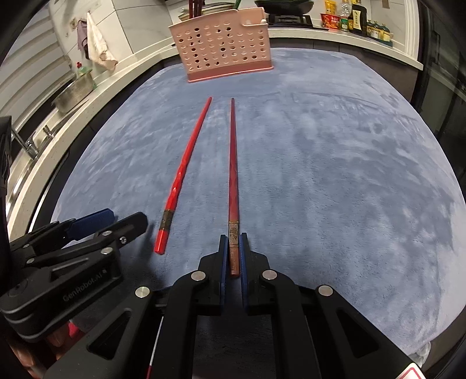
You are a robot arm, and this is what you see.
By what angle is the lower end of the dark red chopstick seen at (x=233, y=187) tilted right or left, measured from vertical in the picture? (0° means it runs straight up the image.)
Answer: 0 degrees
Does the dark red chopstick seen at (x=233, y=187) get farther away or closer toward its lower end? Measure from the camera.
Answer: closer
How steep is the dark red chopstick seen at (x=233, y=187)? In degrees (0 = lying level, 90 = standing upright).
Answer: 2 degrees
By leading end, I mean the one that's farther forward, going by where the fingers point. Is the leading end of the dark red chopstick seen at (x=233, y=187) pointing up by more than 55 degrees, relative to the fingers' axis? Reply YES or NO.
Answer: NO
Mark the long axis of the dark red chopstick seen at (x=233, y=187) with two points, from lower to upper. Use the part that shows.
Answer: (x=234, y=277) and (x=232, y=98)
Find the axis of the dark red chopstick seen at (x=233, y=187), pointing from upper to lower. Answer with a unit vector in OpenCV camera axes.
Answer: x=0.00, y=0.81, z=-0.59
